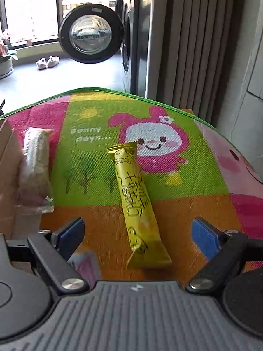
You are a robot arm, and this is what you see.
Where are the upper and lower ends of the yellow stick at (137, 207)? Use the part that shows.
(122, 143) and (152, 271)
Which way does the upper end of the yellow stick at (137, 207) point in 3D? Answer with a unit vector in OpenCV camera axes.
x=-0.18, y=-0.76, z=0.62
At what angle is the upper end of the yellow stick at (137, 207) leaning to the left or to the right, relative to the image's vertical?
To the left by 13 degrees
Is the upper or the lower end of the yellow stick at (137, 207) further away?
The upper end
